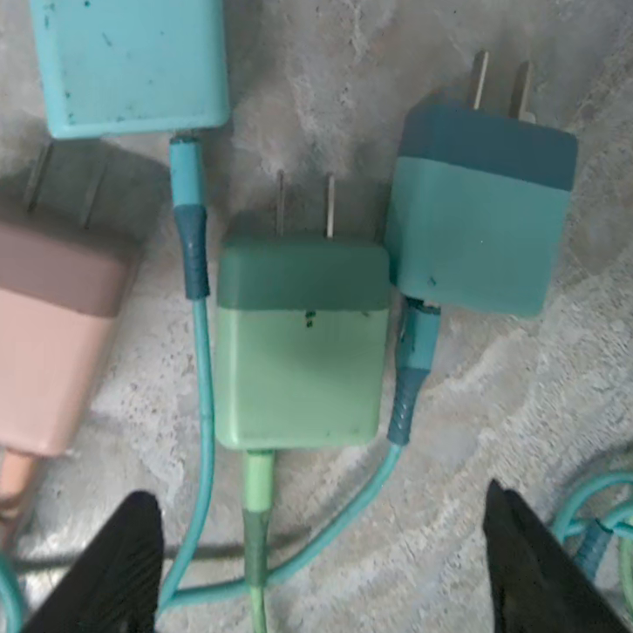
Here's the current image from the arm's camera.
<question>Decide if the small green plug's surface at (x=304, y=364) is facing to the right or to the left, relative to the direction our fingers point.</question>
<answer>To the right.</answer>
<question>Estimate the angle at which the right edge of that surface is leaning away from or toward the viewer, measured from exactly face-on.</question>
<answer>8 deg away from the viewer.</answer>
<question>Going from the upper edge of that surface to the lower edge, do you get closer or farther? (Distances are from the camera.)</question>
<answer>Farther.</answer>
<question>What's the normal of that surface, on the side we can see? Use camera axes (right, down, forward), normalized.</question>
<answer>(0.16, 0.28, -0.95)</answer>
